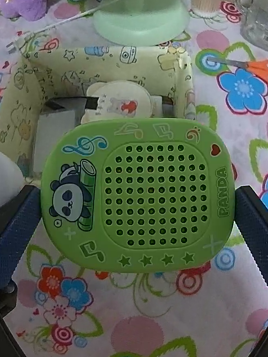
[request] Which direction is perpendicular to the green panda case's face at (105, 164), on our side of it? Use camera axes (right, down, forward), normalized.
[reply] (-0.02, -0.07, -1.00)
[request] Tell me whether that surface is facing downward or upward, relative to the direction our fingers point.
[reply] Up
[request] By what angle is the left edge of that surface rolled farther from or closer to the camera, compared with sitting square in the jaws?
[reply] 1 degree farther
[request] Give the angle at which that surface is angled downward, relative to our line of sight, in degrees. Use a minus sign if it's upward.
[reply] -7
